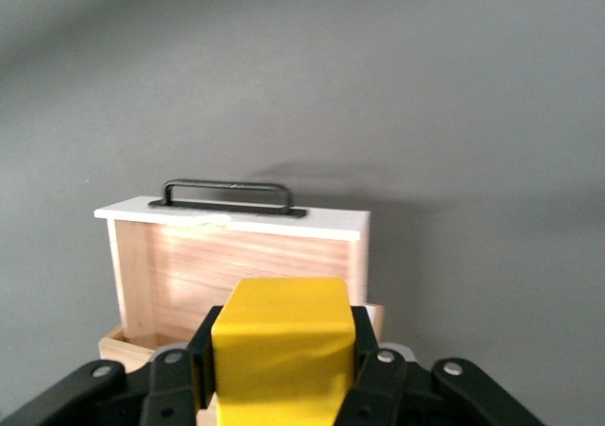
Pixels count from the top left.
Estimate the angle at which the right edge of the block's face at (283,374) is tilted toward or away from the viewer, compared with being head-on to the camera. Toward the viewer by 4 degrees.
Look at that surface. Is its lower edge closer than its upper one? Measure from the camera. No.
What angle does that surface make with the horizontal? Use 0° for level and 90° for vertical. 18 degrees.
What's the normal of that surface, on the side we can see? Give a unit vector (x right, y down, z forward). x=-0.01, y=0.18, z=-0.98
